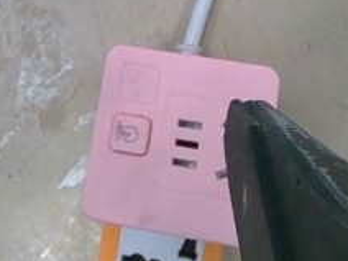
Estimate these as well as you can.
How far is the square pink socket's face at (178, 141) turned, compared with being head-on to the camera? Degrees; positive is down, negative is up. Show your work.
Normal (right, down, forward): [-0.04, -0.02, -1.00]
Result: 0
